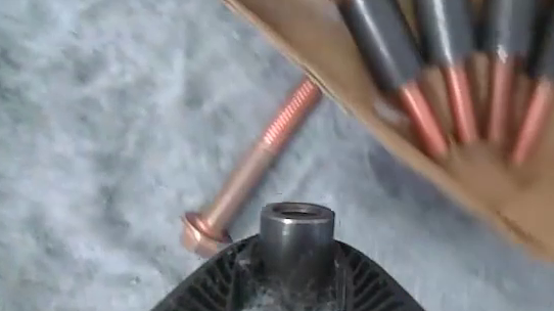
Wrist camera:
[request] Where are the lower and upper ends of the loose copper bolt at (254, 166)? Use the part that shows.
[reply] (191, 251) and (315, 83)
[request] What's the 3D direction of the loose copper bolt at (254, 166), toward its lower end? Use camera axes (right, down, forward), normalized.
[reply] x=-0.59, y=0.79, z=0.20
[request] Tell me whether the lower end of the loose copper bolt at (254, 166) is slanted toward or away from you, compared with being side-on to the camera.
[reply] Away
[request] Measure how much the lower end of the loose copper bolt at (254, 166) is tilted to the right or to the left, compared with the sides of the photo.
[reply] 37 degrees left
